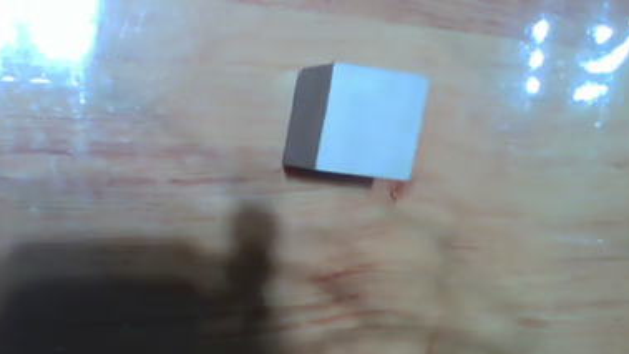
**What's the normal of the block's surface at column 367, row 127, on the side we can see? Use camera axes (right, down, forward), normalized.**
x=0.36, y=0.08, z=-0.93

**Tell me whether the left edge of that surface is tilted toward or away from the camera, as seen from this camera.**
Toward the camera.

